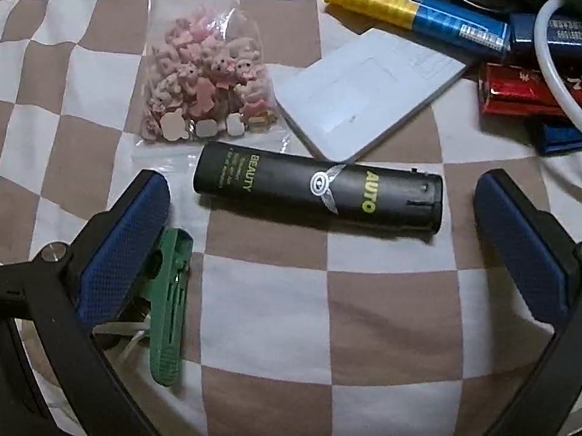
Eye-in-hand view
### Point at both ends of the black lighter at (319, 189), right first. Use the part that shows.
(443, 208) and (197, 160)

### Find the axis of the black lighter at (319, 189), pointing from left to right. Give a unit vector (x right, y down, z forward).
x=0.96, y=0.22, z=-0.15

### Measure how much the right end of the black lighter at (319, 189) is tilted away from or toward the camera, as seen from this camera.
6 degrees toward

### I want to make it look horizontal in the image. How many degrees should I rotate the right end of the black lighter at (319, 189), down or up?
turn it 11 degrees up

